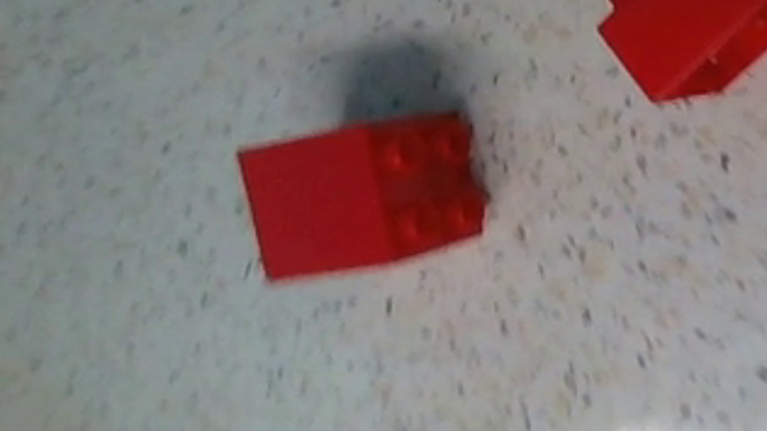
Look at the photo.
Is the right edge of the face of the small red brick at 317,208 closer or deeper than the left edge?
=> Closer.
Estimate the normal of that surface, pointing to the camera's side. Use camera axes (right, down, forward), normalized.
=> [-0.66, 0.18, -0.73]
